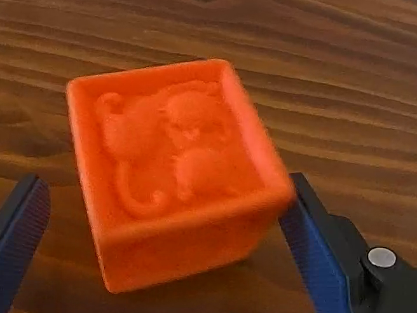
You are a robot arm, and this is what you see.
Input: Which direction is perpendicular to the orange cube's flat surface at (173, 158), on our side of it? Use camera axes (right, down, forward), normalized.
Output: (0.18, -0.50, -0.85)
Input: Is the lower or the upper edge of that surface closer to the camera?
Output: Lower
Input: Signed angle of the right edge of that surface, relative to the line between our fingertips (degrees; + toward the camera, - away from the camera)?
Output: -4
